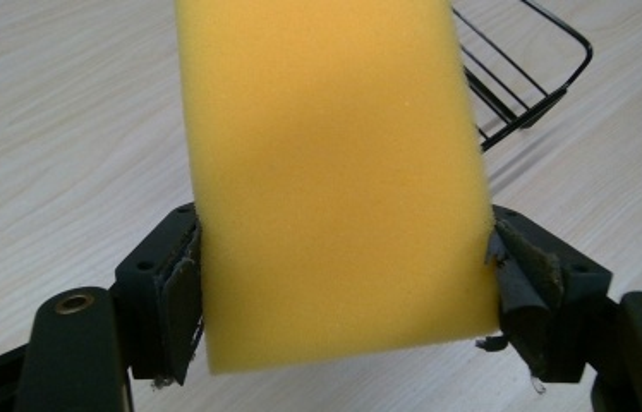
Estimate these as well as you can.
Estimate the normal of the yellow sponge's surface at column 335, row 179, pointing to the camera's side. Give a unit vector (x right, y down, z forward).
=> (0.01, -0.07, -1.00)
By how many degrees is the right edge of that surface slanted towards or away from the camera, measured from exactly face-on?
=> Away from the camera by 3°.
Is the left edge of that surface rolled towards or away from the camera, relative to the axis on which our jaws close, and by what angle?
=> Away from the camera by 1°.
